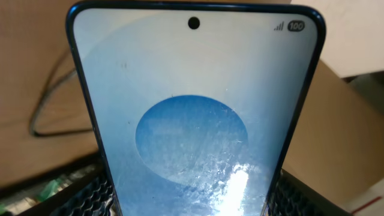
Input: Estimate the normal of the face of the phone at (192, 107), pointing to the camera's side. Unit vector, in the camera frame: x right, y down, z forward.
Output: (-0.05, 0.43, -0.90)
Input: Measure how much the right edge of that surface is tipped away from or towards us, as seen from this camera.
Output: towards by 3°
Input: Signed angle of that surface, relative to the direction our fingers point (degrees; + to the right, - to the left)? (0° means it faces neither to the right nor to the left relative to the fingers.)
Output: -2
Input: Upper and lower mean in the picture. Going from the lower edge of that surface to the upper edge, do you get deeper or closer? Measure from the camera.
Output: closer
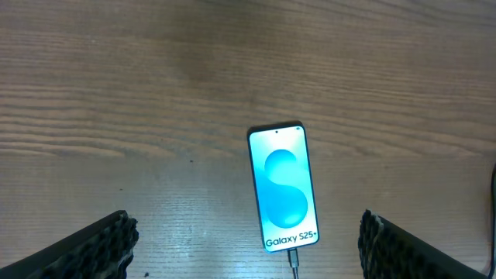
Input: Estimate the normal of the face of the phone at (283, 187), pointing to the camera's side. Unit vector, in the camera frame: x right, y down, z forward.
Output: (0.11, 0.01, -0.99)
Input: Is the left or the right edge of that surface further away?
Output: right
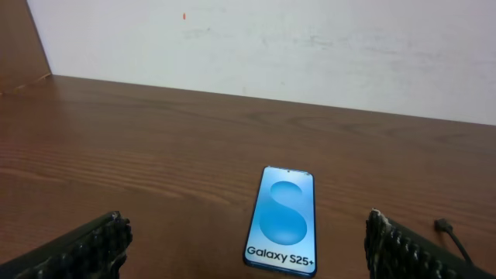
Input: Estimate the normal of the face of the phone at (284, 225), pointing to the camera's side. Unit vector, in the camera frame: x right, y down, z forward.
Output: (0.05, -0.83, -0.55)
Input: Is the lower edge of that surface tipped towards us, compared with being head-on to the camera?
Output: yes
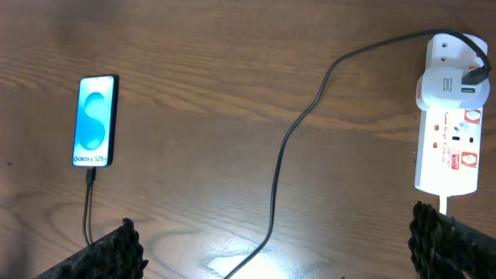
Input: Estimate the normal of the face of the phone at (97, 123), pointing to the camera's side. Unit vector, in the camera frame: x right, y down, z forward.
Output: (-0.30, -0.11, -0.95)
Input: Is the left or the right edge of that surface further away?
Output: left
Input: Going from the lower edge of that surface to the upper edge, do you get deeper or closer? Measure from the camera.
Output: deeper
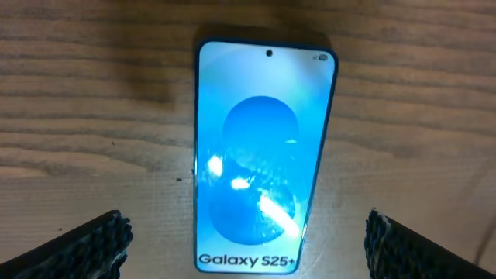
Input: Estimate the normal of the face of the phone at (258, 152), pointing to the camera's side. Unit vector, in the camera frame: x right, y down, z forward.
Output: (0.04, 0.37, -0.93)
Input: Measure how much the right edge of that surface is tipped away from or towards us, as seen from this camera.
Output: away by 5°
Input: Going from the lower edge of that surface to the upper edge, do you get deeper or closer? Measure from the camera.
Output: closer
